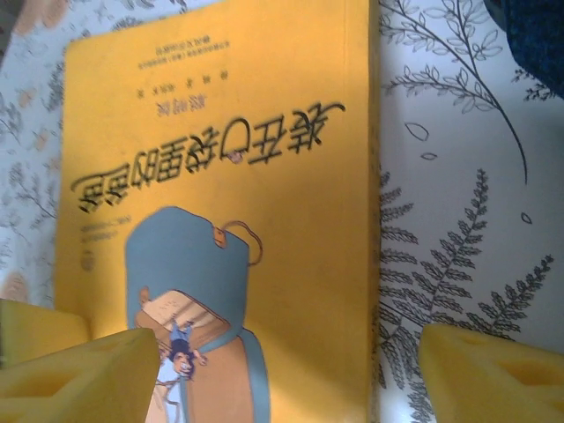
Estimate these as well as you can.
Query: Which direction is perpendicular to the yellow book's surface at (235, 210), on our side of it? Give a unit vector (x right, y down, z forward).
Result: (-0.46, -0.12, -0.88)
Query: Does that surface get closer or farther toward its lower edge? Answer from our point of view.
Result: Closer
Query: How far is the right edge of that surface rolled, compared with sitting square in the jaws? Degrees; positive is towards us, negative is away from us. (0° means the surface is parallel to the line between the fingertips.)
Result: 27
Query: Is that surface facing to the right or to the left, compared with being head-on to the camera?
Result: To the left
